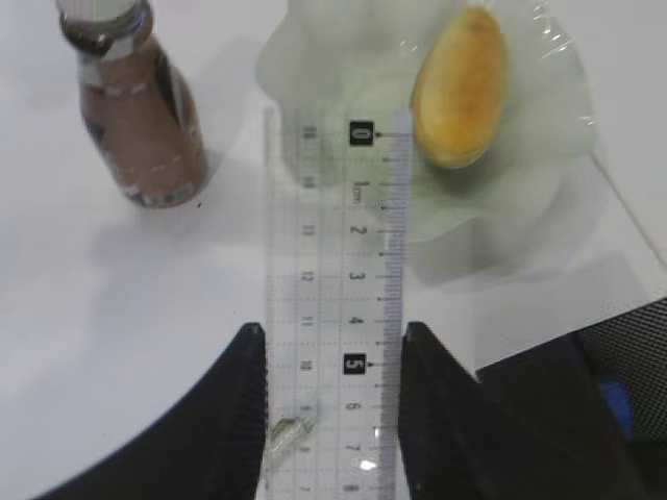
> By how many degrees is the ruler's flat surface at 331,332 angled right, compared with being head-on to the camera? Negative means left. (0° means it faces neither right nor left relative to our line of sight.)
-1
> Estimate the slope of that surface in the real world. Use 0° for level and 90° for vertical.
34°
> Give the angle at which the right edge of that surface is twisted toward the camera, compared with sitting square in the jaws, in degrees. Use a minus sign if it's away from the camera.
2
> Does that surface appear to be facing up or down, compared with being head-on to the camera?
down
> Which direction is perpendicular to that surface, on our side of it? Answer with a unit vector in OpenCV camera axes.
[-0.02, 0.23, -0.97]
